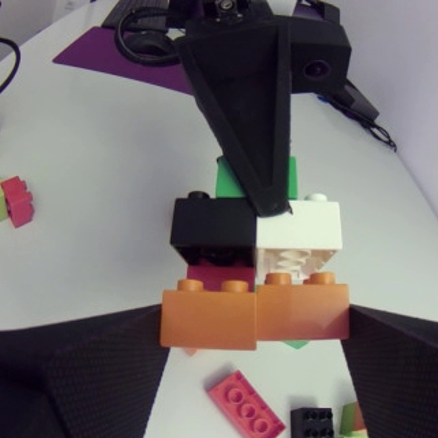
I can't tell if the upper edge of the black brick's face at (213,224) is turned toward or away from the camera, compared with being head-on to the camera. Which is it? Away from the camera
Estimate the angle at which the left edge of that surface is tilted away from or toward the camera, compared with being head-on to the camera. 8 deg away from the camera
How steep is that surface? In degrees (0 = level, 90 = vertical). 35 deg
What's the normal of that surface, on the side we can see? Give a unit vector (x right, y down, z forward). (-0.11, -0.34, -0.93)
